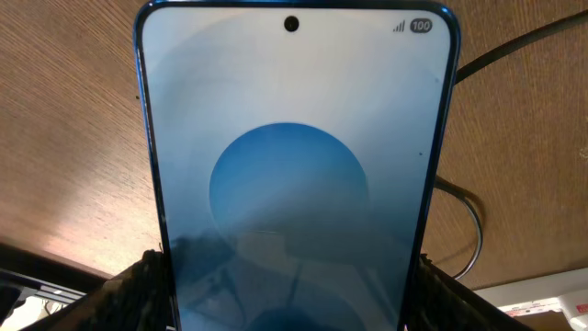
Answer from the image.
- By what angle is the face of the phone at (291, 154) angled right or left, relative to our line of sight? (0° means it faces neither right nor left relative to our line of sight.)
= 4 deg left
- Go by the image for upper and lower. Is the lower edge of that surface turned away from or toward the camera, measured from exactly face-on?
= away from the camera
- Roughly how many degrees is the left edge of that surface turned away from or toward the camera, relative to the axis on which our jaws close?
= 3 deg away from the camera
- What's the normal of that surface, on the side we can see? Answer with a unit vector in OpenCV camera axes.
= x=-0.06, y=0.31, z=-0.95
